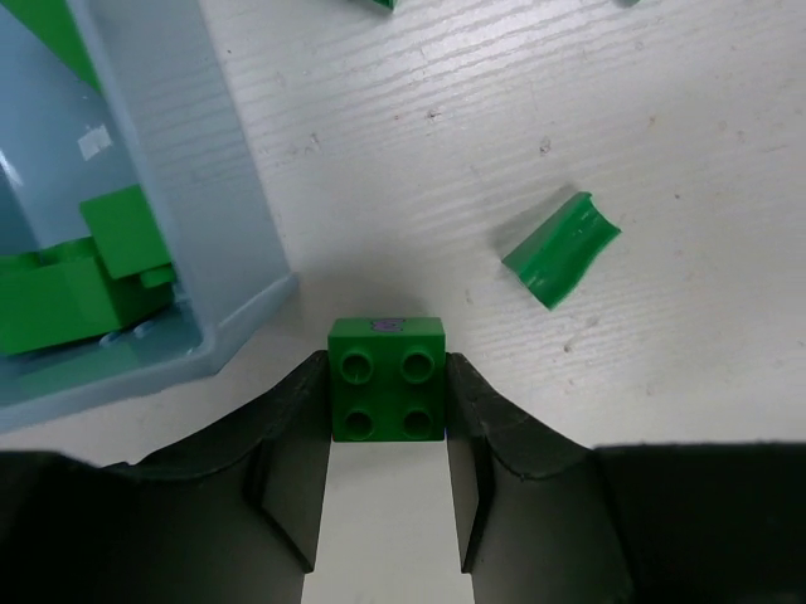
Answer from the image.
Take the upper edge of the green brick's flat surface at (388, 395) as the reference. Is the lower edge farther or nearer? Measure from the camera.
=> Farther.
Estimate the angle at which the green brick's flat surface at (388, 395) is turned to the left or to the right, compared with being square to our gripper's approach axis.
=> Right by 2 deg.
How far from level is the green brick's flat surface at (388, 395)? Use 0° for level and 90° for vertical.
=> 1 deg.
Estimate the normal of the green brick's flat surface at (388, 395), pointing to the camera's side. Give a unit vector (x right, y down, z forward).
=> x=0.02, y=0.21, z=-0.98
